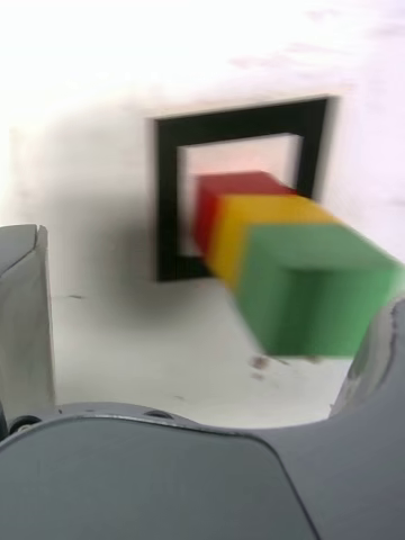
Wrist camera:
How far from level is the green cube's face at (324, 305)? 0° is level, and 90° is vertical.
7°.
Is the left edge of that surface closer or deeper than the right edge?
Closer.
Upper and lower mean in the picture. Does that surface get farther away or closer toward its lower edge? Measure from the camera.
Farther away.
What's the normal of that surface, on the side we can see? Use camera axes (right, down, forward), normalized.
[0.18, 0.41, -0.89]
